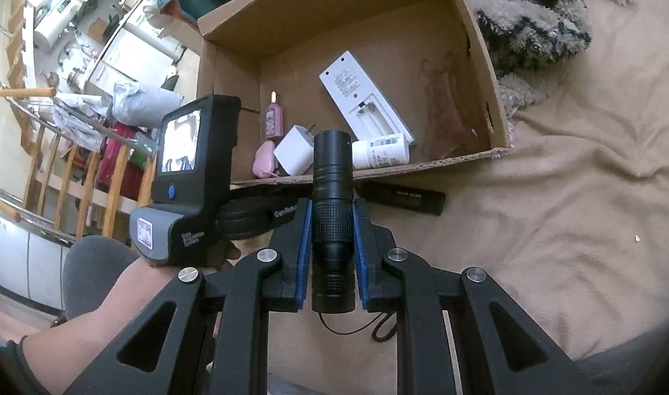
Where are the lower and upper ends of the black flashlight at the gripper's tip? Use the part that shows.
(331, 313) and (335, 129)

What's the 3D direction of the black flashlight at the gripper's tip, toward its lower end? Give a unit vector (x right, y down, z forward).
x=-0.02, y=0.98, z=-0.18

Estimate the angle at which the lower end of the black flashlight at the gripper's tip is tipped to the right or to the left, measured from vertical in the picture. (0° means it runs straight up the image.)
1° to the left

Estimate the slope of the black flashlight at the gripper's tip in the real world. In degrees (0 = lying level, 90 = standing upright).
3°

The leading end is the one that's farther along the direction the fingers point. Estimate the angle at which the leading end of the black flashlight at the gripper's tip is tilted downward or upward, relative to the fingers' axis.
52° upward

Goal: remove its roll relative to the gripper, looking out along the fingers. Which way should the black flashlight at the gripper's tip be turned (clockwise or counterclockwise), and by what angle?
turn it 1° counterclockwise

